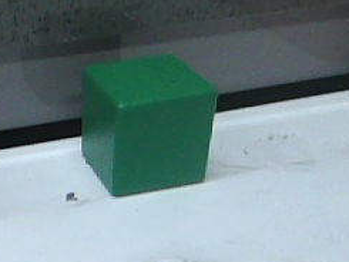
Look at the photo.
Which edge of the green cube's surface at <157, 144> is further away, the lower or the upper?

the lower edge

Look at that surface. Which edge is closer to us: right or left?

the left edge

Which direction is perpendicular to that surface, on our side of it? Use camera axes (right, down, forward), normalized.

[0.39, 0.43, -0.81]

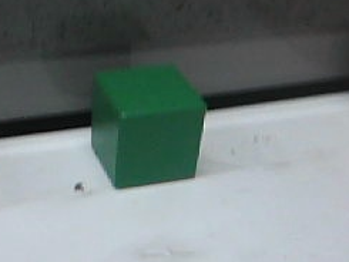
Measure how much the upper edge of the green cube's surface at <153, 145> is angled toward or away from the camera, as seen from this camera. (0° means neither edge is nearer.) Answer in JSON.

{"direction": "toward", "degrees": 34}

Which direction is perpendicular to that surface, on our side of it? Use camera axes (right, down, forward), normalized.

[0.33, 0.52, -0.79]

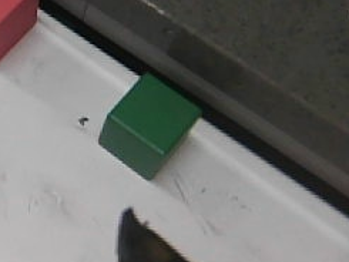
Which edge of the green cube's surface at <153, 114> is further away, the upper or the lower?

the upper edge

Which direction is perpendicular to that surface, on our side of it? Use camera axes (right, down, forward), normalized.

[0.21, -0.40, -0.89]

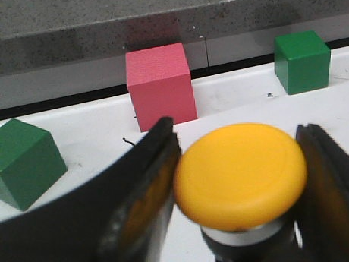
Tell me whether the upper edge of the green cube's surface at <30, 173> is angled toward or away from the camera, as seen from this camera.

toward

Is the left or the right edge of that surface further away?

the right edge

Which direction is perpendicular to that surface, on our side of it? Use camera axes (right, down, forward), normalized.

[0.79, 0.28, -0.54]

